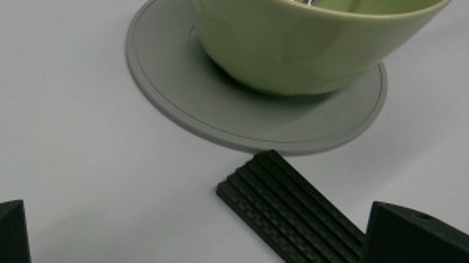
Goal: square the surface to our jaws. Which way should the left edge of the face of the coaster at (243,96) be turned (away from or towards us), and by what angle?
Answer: turn it 4° away from us
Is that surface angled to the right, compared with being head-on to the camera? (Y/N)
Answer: Y
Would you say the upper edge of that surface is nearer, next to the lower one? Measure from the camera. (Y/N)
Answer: N
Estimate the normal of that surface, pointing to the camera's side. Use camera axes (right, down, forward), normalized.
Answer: [0.23, -0.64, -0.73]
